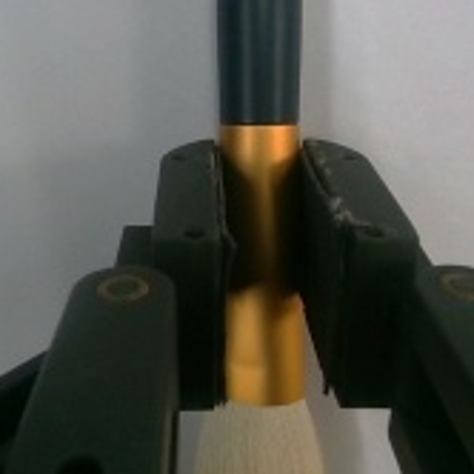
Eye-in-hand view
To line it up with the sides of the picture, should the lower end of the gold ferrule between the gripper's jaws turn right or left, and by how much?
0°.
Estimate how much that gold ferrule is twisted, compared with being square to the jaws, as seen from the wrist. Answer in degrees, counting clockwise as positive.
-1
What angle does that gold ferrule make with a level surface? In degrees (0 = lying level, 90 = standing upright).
6°.
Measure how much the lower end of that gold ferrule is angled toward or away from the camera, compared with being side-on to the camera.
11° away.
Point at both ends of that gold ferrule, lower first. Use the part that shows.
(262, 404) and (263, 126)
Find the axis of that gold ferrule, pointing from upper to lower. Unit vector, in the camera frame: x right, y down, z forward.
x=0.00, y=0.99, z=0.14
